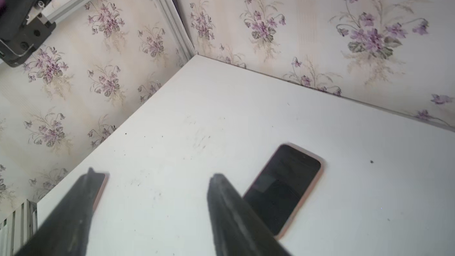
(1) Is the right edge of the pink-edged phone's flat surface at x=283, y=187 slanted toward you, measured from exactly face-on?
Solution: yes
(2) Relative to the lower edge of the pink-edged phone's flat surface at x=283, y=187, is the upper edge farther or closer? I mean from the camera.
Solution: farther
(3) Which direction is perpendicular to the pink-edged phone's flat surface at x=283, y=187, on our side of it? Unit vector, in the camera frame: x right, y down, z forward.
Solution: x=-0.28, y=-0.59, z=-0.75
